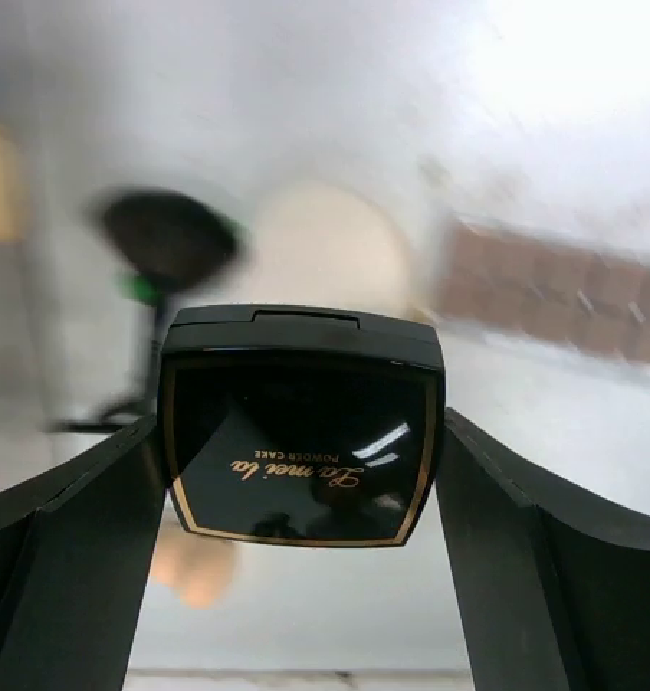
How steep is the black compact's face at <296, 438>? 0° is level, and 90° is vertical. 15 deg.
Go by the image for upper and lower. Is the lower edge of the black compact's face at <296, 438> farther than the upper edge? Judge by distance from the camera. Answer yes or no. Yes.
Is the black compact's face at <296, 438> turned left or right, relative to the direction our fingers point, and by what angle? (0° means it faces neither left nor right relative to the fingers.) Left by 4 deg.
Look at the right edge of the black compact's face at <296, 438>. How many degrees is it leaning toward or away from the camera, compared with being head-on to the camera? Toward the camera by 7 deg.
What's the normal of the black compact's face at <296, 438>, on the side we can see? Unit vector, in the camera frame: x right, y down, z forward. [-0.06, 0.39, -0.92]
